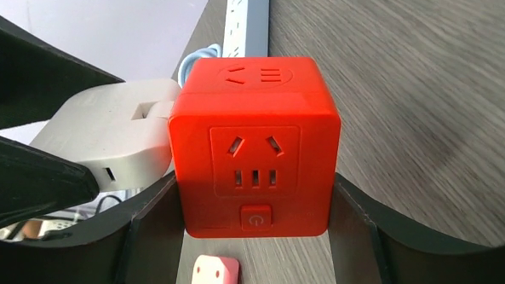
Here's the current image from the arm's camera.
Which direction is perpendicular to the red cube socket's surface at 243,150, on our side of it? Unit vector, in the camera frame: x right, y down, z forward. (-0.02, 0.47, -0.88)
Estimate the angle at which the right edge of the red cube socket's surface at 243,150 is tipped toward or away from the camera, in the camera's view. 3° toward.
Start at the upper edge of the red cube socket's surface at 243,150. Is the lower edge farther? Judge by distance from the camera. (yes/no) Yes.
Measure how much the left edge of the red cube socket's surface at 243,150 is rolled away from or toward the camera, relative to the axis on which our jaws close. 1° toward.
